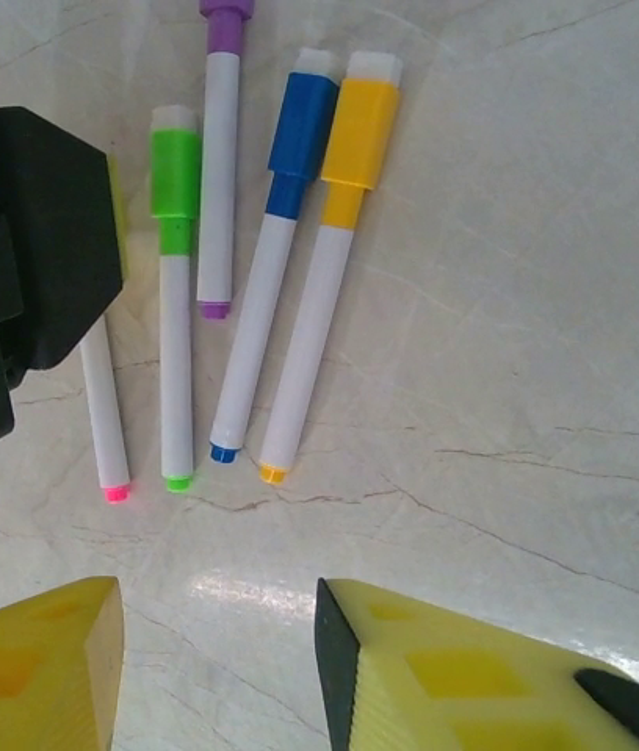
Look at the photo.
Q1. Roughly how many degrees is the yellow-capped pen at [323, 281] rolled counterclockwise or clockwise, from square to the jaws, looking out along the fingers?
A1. Clockwise by 13 deg

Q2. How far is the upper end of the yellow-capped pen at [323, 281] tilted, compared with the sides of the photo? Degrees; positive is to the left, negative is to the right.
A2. -15

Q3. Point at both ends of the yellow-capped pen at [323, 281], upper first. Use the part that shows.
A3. [382, 53] and [270, 482]

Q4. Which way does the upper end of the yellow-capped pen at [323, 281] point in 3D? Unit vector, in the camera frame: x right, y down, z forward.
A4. (0.25, -0.93, -0.26)

